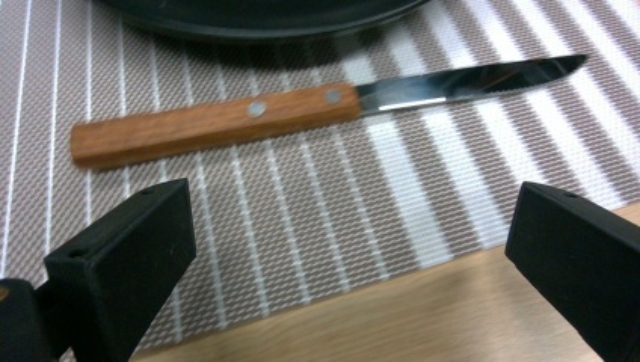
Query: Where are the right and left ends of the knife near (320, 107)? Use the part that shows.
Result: (584, 64) and (70, 150)
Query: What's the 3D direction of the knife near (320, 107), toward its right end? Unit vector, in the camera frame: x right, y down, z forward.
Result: x=0.96, y=-0.20, z=0.20
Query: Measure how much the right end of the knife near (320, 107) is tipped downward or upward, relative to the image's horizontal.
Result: upward by 10 deg
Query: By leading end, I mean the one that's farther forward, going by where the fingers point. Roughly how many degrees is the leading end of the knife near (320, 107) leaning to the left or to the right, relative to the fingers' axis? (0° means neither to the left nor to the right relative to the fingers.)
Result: to the right by 75 deg
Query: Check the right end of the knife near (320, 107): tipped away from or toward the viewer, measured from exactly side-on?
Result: away from the viewer
